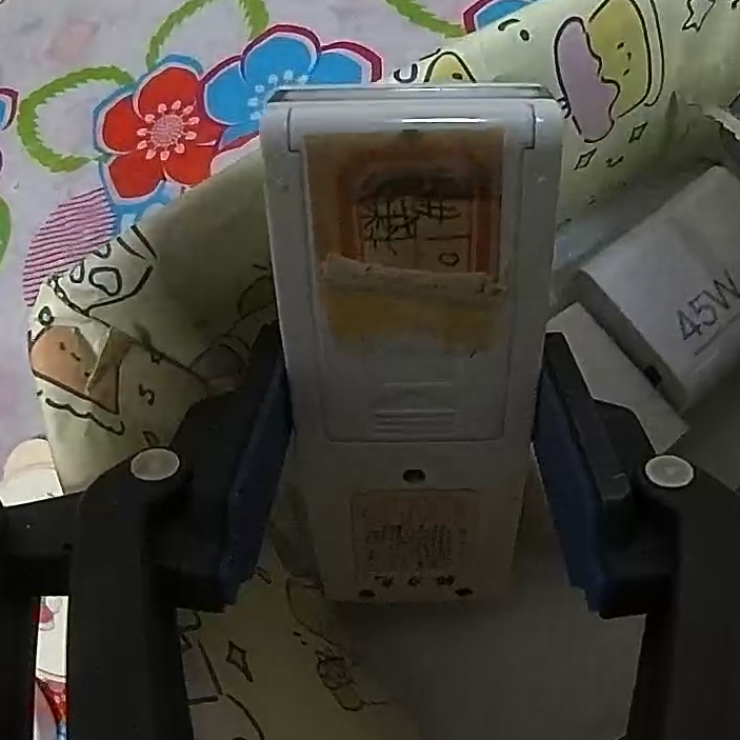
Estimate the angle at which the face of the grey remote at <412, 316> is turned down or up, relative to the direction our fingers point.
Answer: down by 5 degrees
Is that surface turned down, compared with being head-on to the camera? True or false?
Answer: true
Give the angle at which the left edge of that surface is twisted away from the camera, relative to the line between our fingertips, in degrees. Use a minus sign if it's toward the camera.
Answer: 1
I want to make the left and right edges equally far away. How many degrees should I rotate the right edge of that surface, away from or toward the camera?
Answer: 0 degrees
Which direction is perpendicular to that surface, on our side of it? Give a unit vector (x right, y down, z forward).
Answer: (-0.05, 0.61, -0.79)
